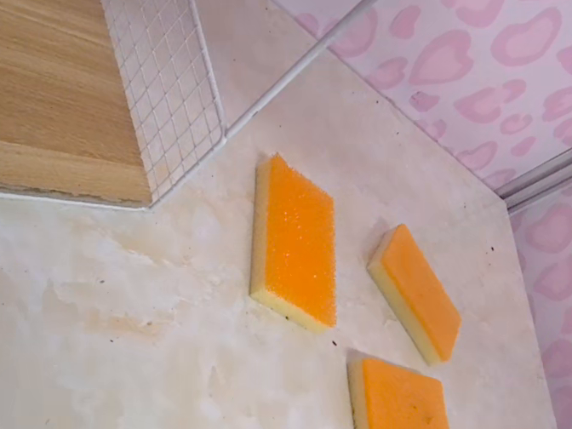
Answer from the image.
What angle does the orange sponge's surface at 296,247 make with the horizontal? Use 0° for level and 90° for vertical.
3 degrees

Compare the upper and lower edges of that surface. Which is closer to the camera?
lower

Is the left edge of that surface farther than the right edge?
no

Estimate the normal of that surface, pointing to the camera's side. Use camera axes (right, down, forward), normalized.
x=0.67, y=-0.45, z=-0.58

